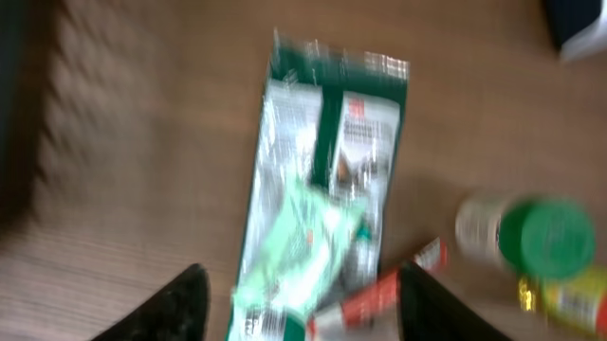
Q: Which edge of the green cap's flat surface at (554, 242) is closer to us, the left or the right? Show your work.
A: Normal (right, down, forward): (0.07, -0.05, -1.00)
Result: The left edge
